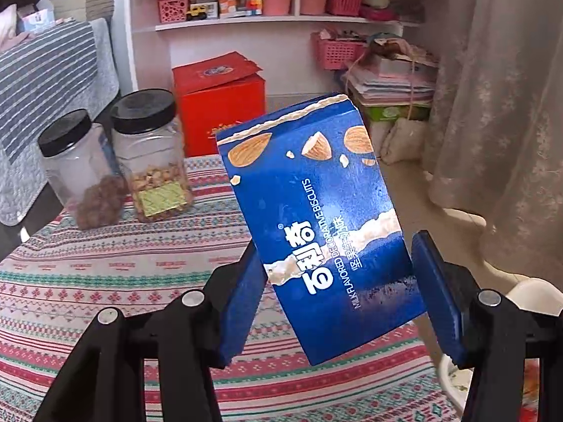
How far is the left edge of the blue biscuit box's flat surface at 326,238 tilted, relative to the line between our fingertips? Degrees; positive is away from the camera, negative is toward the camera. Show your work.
Normal (right, down, forward): (0.05, 0.03, -1.00)
Line between the fingertips: (0.98, 0.02, -0.18)
Result: -13
